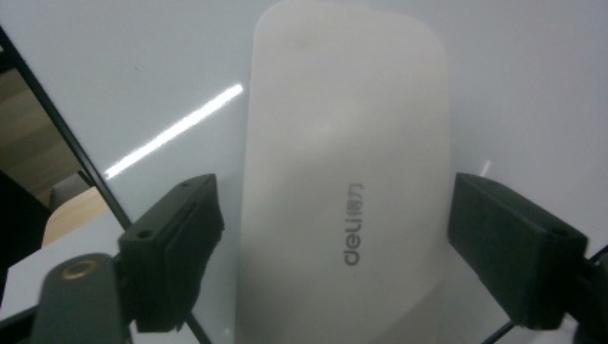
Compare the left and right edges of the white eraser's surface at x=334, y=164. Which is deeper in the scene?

right

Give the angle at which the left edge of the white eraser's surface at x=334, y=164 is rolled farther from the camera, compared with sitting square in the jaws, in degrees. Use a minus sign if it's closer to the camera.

-5

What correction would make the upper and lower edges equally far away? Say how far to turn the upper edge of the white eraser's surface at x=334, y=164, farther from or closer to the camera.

turn it 6° closer to the camera

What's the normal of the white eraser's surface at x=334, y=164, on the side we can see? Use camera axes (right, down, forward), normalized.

(0.09, -0.08, -0.99)

